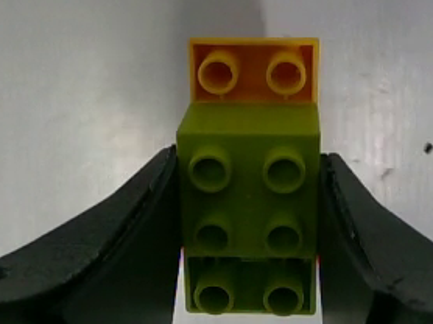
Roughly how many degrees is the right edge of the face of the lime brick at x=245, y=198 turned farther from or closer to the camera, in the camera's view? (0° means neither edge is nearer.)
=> closer by 3°
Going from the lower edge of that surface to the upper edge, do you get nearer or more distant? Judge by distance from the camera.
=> nearer
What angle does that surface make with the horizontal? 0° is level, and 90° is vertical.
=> 6°
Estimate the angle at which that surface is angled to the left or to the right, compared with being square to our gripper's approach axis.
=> 0°
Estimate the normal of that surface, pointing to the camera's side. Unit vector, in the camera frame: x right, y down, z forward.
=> (-0.10, 0.35, -0.93)
